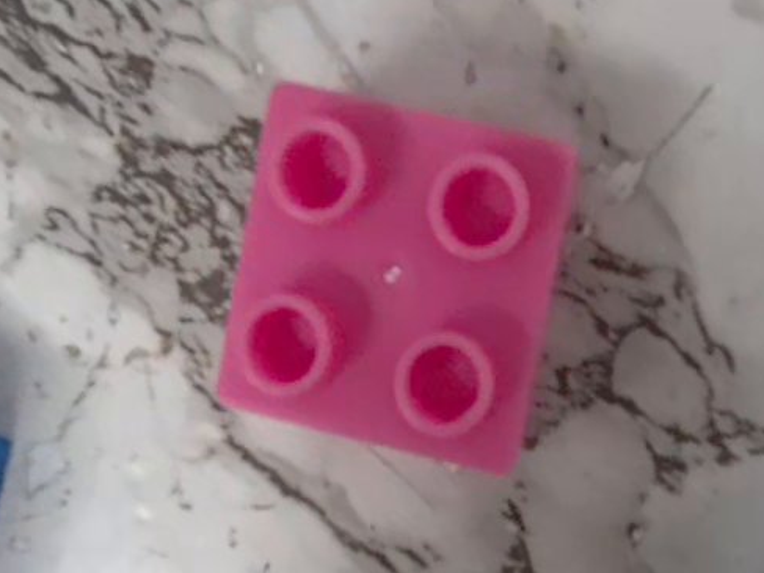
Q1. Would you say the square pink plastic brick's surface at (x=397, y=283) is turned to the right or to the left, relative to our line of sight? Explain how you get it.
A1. Normal (right, down, forward): [-0.22, 0.04, -0.97]
Result: left

